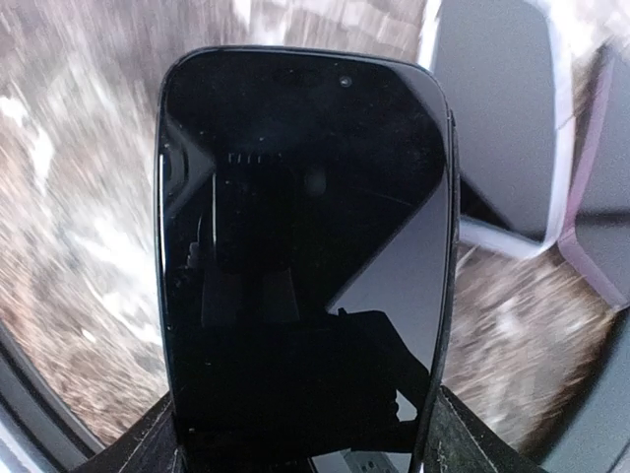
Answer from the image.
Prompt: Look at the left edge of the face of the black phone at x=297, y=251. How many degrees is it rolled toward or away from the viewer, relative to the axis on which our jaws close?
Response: Toward by 4 degrees.

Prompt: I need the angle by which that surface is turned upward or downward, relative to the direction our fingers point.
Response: Up by 21 degrees.

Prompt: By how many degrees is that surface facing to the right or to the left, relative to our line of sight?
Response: Right by 3 degrees.

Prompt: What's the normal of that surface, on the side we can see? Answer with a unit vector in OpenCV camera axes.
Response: [0.10, 0.08, -0.99]

